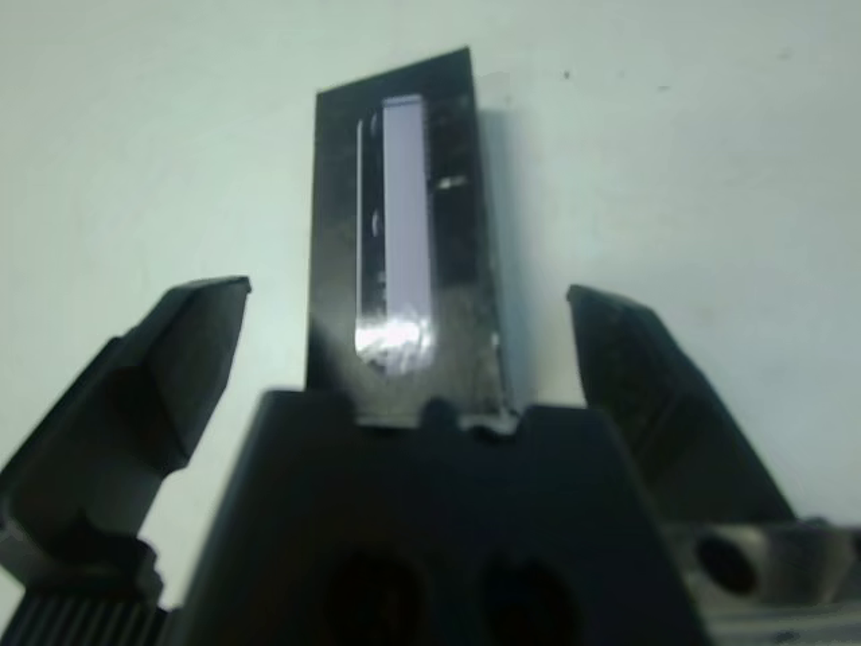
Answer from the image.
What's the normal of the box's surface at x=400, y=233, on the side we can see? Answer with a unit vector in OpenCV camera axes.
(-0.24, -0.28, -0.93)
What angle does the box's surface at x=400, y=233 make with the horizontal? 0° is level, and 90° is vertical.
2 deg
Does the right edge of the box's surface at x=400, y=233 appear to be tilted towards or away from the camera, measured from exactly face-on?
Towards
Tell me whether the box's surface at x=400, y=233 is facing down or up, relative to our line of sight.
Up
